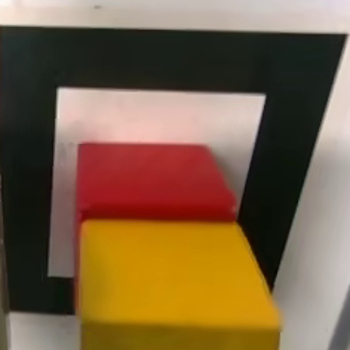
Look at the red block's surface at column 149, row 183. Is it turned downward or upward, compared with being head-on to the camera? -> Up.
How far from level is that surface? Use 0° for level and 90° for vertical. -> 90 degrees.
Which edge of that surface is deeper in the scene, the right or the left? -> Right.
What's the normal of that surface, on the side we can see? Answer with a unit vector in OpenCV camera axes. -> x=0.10, y=-0.89, z=-0.44
